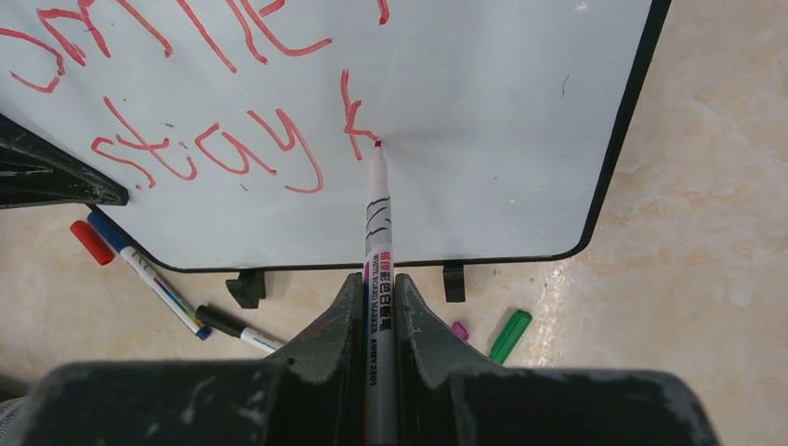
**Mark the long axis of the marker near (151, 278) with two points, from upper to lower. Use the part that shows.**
(90, 213) and (207, 337)

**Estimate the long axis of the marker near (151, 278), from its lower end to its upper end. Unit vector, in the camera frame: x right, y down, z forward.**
(-0.72, -0.69, 0.10)

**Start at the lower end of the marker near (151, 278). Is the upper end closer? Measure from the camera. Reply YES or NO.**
NO

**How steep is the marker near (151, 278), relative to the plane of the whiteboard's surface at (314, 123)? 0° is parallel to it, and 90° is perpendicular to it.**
32 degrees

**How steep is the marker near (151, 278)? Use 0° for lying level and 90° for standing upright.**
0 degrees

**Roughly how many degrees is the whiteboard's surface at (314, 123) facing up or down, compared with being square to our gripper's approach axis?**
4 degrees down

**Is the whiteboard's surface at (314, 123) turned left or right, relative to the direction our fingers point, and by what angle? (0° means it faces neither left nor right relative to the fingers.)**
6 degrees left

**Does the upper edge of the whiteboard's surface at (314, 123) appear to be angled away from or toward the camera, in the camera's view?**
toward the camera

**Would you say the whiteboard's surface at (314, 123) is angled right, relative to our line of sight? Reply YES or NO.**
NO

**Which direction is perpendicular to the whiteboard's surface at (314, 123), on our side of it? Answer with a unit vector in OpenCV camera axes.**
(-0.10, 0.80, -0.60)

